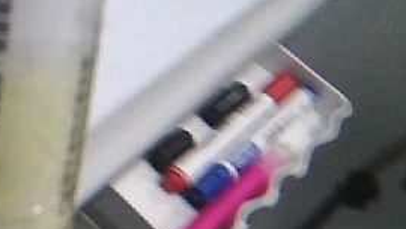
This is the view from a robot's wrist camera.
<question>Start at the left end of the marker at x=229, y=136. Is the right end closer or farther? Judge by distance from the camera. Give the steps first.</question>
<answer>Ends: right x=296, y=78; left x=165, y=190
Axis, left to right (right, down, forward): x=0.54, y=-0.45, z=0.71
Result: farther</answer>
